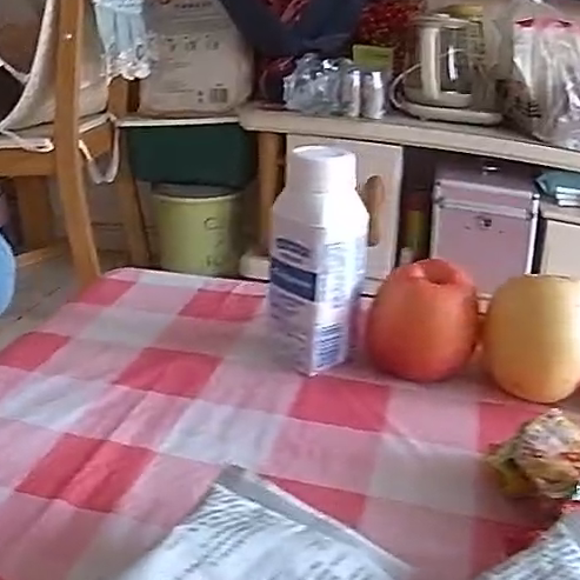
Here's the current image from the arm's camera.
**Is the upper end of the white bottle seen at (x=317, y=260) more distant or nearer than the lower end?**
Nearer

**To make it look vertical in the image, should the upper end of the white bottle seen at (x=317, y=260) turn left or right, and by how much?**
Turn it left by 5°

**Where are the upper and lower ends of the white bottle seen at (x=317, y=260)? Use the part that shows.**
(x=325, y=146) and (x=304, y=373)

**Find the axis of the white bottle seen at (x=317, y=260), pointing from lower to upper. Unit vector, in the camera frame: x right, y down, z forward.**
x=0.10, y=-0.94, z=-0.32

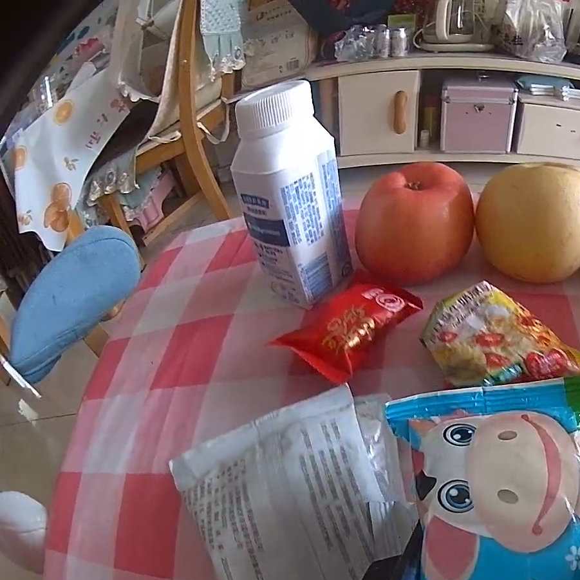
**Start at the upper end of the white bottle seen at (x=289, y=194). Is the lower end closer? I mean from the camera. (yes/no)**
No

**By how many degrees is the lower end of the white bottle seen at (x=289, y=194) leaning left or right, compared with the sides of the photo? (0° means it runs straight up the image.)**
Right by 12°

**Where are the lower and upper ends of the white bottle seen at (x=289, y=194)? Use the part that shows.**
(x=317, y=302) and (x=272, y=86)

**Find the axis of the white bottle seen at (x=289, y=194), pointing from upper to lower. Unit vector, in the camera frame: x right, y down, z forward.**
x=0.31, y=0.78, z=0.54

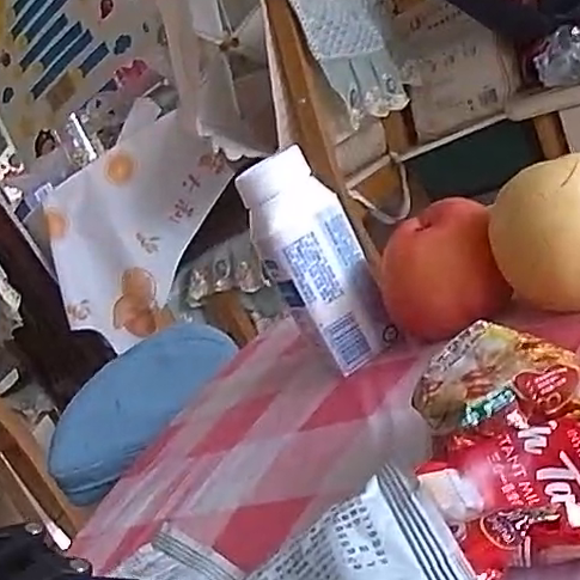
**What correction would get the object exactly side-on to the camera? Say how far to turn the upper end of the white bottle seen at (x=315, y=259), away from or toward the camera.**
Turn it away from the camera by 7°

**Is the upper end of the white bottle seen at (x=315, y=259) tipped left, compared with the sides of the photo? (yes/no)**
Yes

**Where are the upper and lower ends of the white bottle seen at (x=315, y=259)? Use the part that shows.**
(x=262, y=160) and (x=371, y=359)

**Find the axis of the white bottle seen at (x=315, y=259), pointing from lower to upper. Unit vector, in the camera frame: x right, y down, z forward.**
x=-0.52, y=-0.84, z=-0.14

